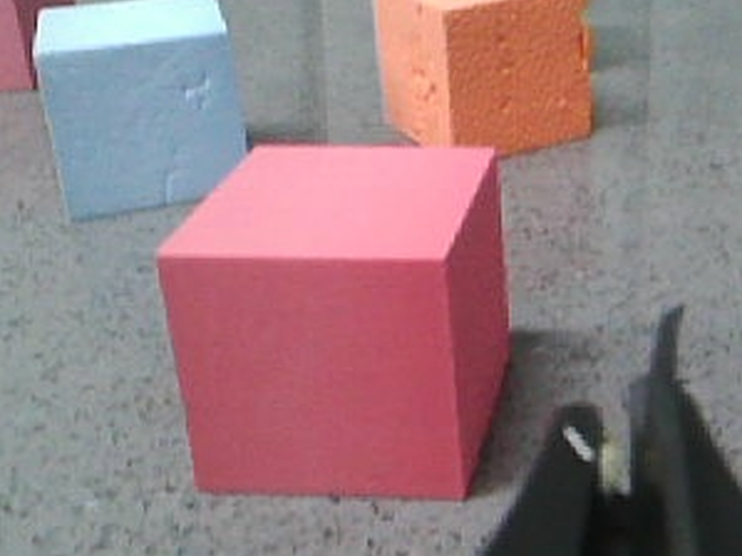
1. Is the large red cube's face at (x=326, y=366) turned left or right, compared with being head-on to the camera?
Left.
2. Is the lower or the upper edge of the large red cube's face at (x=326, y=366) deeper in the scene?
The lower edge.
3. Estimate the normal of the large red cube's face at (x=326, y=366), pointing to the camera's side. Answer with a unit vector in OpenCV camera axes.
[-0.25, 0.46, -0.85]
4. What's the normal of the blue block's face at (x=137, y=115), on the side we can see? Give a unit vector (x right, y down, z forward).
[0.20, 0.42, -0.88]
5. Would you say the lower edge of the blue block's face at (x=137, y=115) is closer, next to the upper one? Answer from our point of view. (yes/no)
No.
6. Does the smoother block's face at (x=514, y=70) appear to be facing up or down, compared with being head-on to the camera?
Down.
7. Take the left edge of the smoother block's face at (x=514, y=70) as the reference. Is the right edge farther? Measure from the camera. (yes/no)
Yes.
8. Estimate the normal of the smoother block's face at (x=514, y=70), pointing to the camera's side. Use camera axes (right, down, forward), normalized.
[0.36, 0.40, -0.84]
